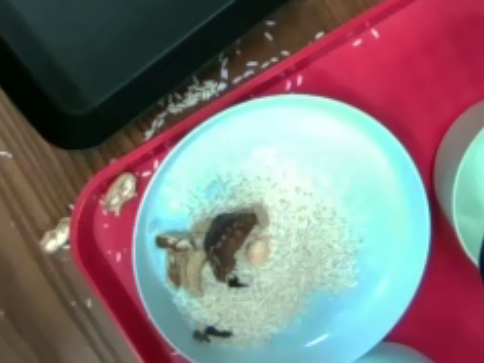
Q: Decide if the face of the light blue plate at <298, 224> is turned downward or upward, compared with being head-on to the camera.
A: down
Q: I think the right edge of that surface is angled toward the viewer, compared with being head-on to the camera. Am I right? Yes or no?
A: no
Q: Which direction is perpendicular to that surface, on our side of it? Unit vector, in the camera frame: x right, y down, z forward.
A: x=0.21, y=0.36, z=-0.91
